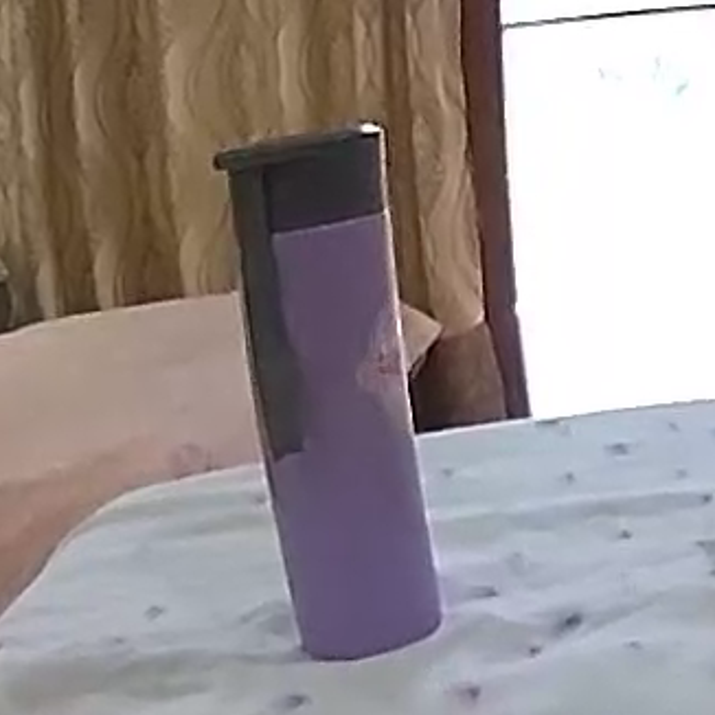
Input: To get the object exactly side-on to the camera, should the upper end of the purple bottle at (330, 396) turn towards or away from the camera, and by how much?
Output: Turn it away from the camera by 14°.
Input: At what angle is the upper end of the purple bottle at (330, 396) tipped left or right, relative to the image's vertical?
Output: Left by 8°.
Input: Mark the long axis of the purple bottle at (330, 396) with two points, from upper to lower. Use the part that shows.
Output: (306, 133) and (376, 657)
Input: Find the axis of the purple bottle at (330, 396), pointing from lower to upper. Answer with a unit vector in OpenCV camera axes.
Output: [-0.14, -0.97, -0.21]
